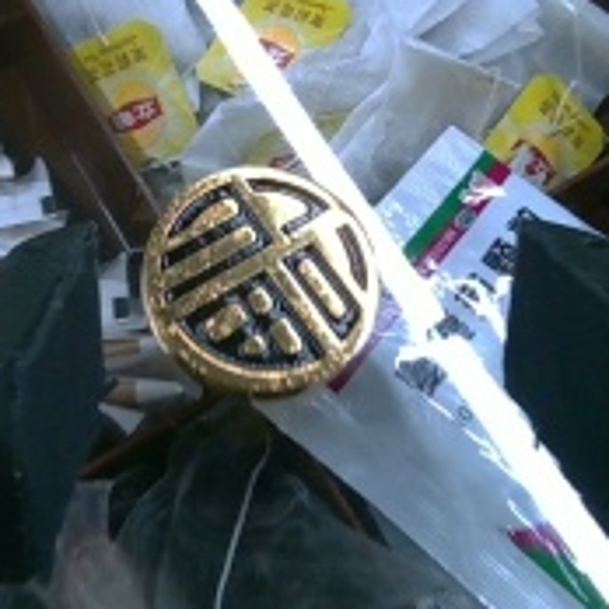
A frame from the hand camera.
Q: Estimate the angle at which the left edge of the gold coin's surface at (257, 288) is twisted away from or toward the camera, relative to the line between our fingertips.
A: 1 degree toward
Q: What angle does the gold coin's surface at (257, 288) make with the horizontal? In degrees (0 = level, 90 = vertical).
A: 8 degrees
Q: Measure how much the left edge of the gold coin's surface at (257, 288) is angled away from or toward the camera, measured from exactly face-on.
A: 3 degrees toward
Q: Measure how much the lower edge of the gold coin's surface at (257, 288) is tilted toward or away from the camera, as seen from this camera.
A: 18 degrees toward
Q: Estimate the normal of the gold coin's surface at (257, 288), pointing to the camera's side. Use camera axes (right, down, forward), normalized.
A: x=0.11, y=-0.28, z=-0.95
